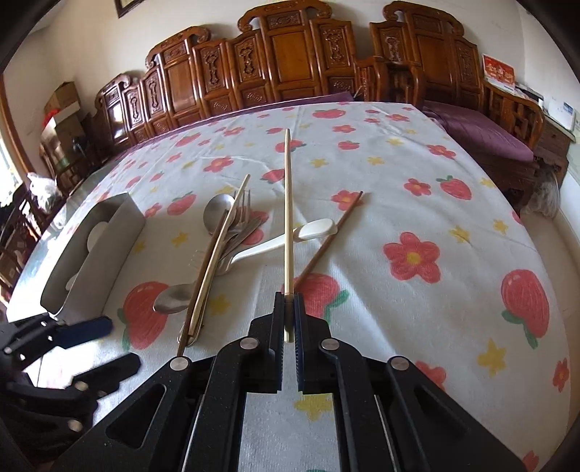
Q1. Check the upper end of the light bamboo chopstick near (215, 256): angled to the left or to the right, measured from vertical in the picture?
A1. Right.

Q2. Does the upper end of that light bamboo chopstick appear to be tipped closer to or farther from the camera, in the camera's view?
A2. Farther.

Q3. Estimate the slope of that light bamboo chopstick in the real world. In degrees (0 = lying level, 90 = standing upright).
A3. 5°.

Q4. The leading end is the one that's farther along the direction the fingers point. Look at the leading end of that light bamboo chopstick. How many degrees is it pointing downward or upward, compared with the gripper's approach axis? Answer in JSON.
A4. {"direction": "up", "degrees": 41}

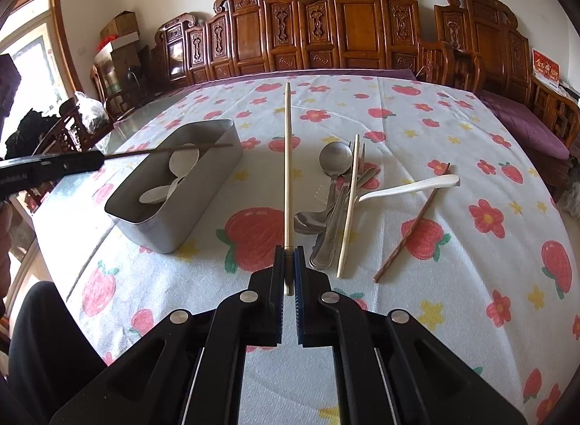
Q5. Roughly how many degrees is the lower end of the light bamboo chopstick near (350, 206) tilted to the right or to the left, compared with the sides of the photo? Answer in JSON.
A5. {"direction": "left", "degrees": 7}

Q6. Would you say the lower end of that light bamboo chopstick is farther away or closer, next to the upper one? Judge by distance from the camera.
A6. Closer.

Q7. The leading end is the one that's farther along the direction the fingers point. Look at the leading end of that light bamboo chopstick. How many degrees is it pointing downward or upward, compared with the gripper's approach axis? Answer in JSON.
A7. {"direction": "up", "degrees": 39}

